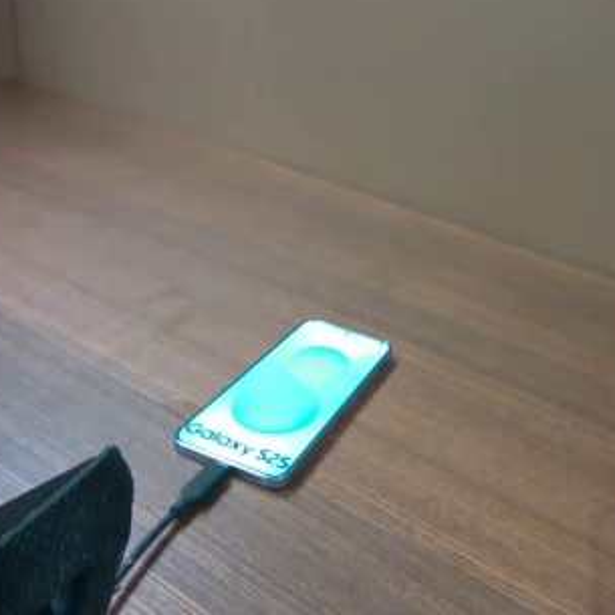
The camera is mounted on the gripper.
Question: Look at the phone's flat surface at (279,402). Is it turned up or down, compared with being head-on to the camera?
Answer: up

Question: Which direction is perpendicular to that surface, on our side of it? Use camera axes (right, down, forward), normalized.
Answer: x=0.04, y=-0.86, z=-0.51

